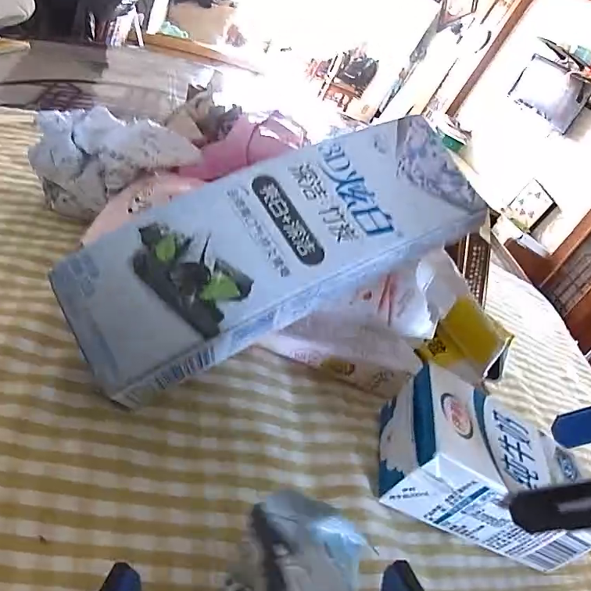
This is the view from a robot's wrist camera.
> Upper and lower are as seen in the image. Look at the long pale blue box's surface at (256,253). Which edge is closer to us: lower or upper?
lower
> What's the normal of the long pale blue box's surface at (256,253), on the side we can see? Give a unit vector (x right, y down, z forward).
x=0.16, y=-0.35, z=-0.92
